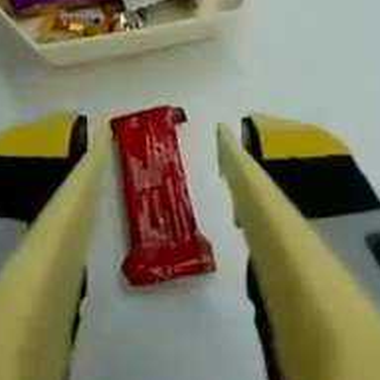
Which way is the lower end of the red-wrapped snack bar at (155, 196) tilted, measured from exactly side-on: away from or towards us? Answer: towards
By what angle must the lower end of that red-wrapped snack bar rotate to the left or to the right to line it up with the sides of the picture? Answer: turn it 9° left
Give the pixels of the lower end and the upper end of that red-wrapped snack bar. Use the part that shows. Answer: (170, 283) and (141, 108)
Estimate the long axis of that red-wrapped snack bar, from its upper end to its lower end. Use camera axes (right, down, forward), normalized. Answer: [0.19, 0.91, -0.38]
